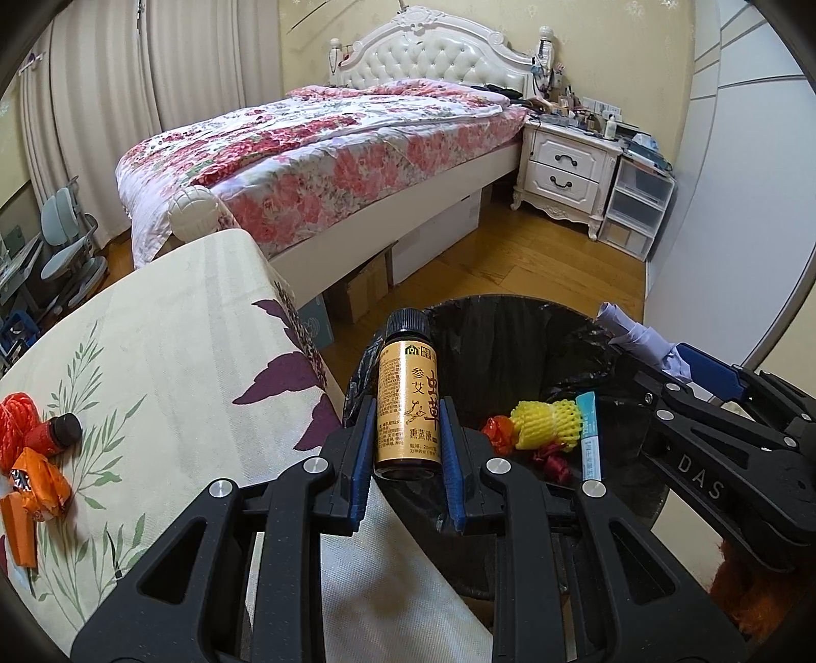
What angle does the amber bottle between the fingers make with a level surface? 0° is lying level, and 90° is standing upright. 4 deg
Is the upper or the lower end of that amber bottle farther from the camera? the upper end
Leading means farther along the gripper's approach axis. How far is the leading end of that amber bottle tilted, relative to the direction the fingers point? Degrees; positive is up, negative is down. 35
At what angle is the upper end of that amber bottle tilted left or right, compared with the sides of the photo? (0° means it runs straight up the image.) 1 deg left
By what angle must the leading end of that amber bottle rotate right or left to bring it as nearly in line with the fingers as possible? turn it 1 deg right
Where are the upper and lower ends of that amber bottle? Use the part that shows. <406, 308> and <409, 480>
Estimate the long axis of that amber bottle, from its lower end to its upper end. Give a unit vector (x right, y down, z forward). x=-0.02, y=-0.77, z=0.63
